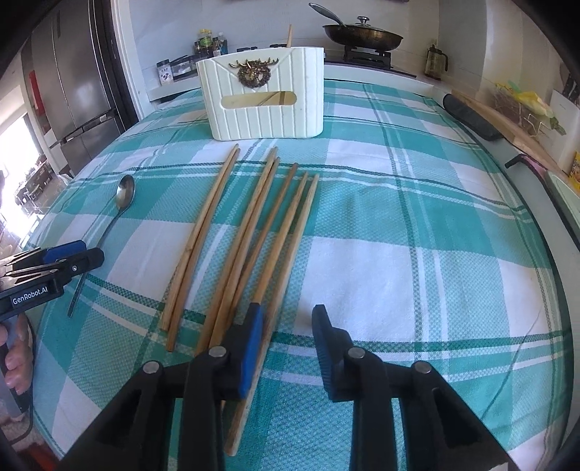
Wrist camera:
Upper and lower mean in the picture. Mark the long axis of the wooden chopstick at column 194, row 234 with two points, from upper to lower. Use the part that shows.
column 237, row 144 and column 162, row 330

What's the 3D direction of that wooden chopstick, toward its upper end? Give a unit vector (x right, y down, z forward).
x=0.06, y=-0.76, z=0.65

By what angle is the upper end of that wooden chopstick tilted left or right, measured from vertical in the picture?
right by 22°

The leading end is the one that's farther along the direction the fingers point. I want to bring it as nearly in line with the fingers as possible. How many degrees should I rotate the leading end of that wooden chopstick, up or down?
turn it down by 39°

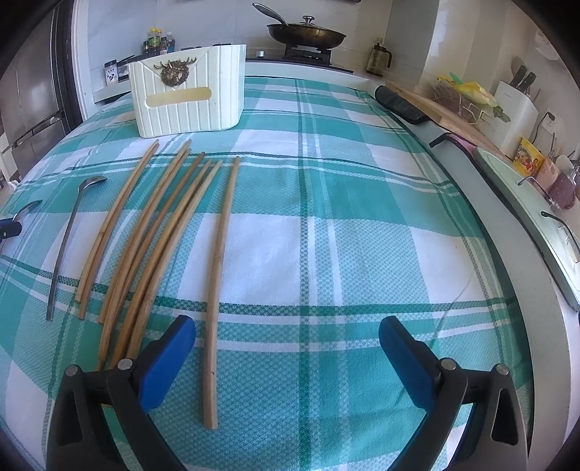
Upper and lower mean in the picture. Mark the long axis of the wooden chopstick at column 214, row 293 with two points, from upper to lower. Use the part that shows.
column 237, row 156 and column 210, row 429

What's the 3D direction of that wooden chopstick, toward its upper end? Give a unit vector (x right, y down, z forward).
x=-0.08, y=-0.75, z=0.66

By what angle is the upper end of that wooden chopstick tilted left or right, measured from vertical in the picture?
right by 6°

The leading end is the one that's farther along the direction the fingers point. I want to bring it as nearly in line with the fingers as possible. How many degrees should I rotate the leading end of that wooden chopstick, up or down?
turn it down by 38°

